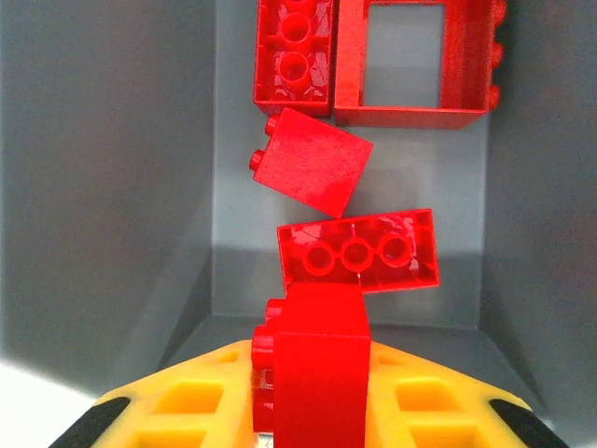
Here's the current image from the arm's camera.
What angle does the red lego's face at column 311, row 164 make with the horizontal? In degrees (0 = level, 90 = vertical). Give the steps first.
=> Normal (right, down, forward): (-0.13, 0.06, -0.99)
Up: (-0.11, 0.05, -0.99)
Result: 1°
